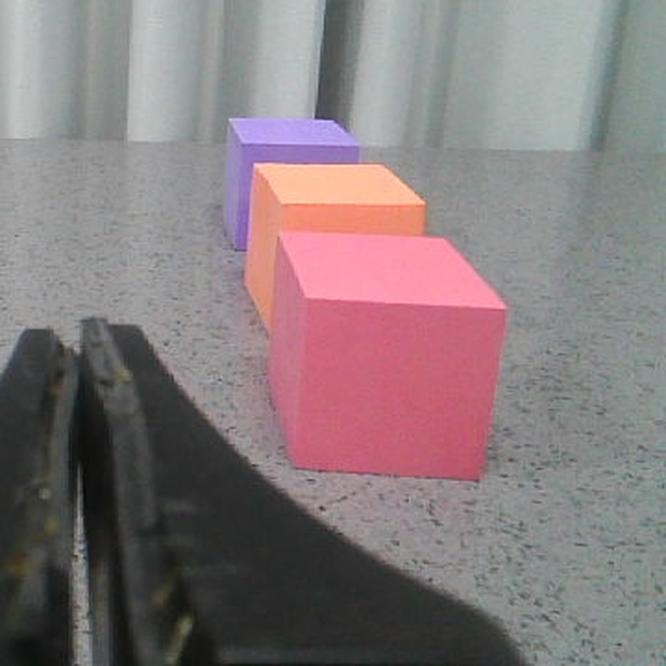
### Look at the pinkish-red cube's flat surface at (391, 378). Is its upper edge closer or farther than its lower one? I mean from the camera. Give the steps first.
Normal (right, down, forward): [0.16, 0.44, -0.89]
Result: closer

